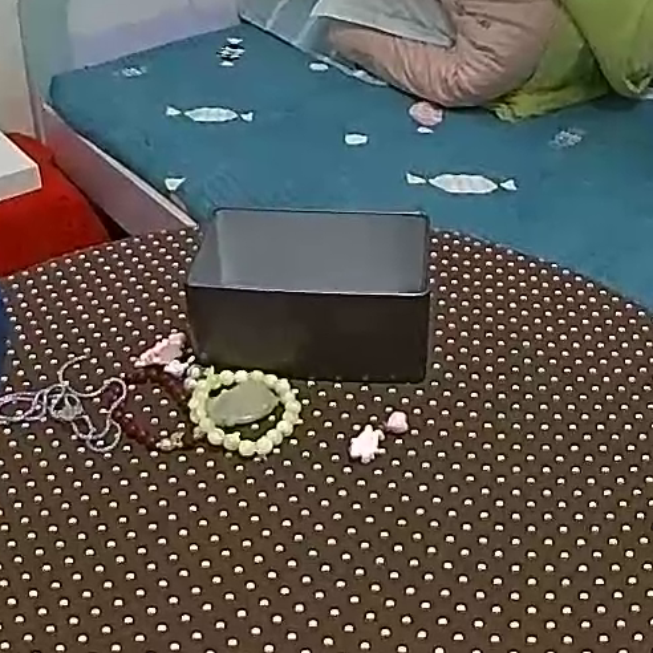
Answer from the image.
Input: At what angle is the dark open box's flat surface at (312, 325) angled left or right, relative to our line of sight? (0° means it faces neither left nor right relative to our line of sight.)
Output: 8 degrees left.
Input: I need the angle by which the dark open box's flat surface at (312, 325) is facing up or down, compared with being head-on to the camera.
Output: 37 degrees down.
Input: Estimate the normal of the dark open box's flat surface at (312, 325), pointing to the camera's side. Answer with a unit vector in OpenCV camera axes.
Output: [-0.09, 0.60, -0.80]
